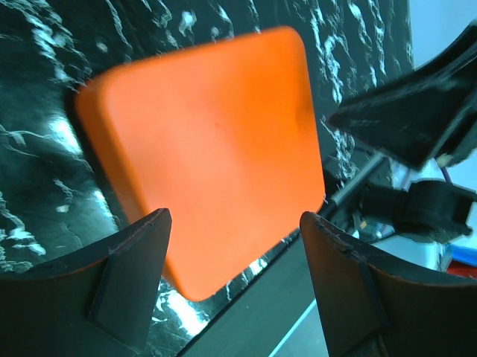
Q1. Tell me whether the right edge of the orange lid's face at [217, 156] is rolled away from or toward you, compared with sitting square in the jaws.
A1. away from me

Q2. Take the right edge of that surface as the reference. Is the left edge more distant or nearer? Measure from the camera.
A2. nearer

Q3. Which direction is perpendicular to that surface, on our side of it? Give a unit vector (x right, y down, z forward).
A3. [0.61, 0.15, -0.78]

